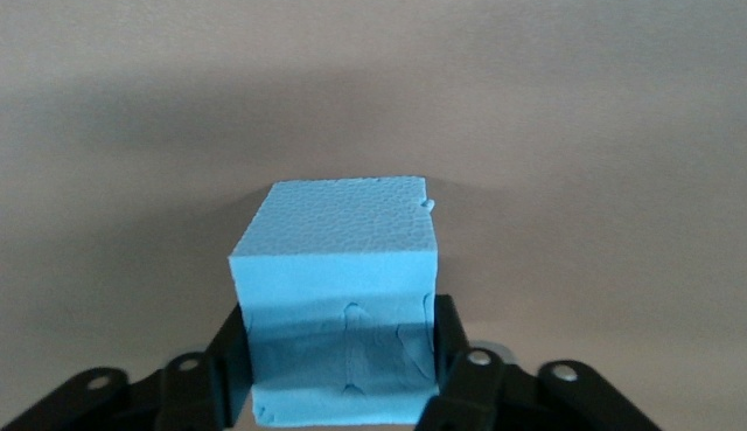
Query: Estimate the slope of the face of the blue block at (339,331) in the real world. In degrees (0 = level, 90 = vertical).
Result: 5°
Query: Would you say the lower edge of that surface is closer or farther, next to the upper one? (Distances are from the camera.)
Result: Farther
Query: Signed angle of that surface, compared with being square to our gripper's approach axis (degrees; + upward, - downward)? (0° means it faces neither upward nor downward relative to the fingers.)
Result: -6
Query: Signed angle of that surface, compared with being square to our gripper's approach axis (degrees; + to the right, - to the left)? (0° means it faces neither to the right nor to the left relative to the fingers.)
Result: -1
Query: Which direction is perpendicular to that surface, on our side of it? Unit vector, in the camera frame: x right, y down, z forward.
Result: (-0.01, 0.36, -0.93)
